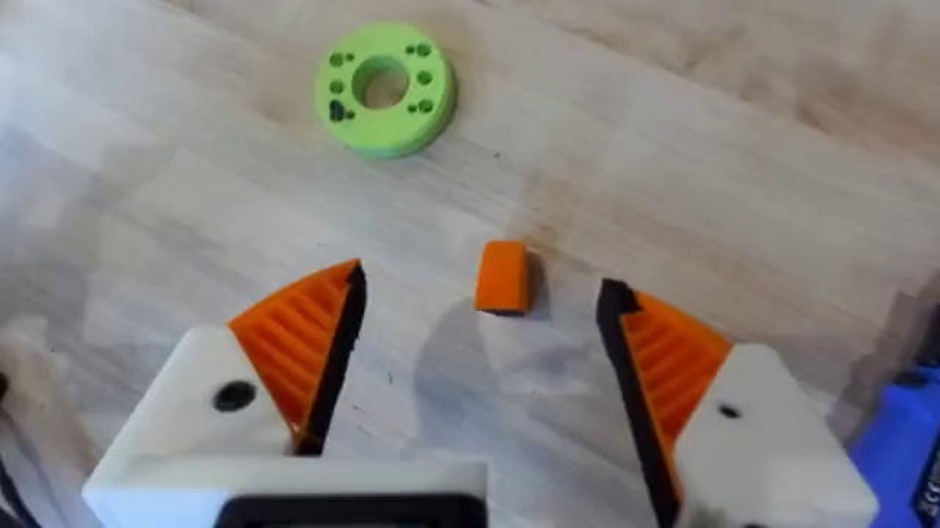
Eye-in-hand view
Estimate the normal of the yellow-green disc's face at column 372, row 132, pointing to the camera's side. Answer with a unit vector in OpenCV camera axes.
[-0.16, -0.16, -0.97]

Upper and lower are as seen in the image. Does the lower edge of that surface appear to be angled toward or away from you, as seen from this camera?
Toward me

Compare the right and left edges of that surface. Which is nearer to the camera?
The right edge

